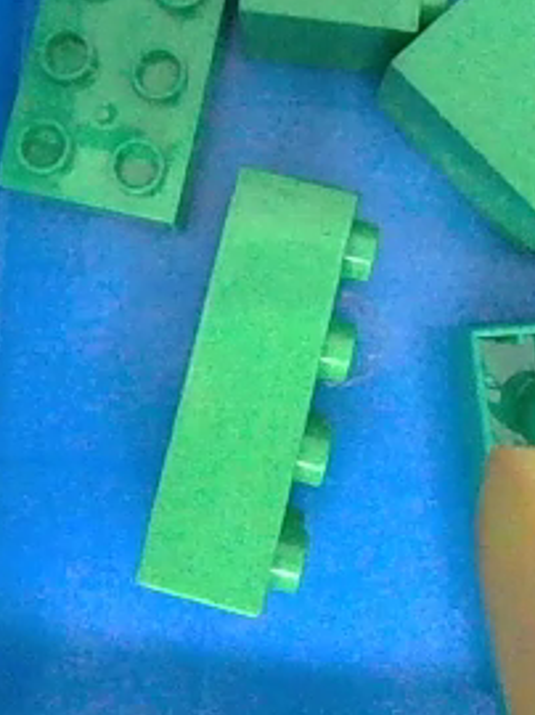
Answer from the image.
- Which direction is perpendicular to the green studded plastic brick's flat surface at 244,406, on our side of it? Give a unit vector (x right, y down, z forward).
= x=0.01, y=0.06, z=-1.00
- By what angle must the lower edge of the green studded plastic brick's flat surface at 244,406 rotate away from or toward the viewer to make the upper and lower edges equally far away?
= turn it toward the viewer by 6°
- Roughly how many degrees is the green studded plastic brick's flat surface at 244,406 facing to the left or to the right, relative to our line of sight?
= 0°
